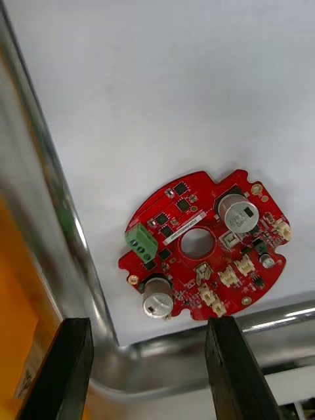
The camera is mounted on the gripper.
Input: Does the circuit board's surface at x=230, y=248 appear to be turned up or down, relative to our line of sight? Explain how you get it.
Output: Normal (right, down, forward): [0.01, 0.32, -0.95]
Result: down
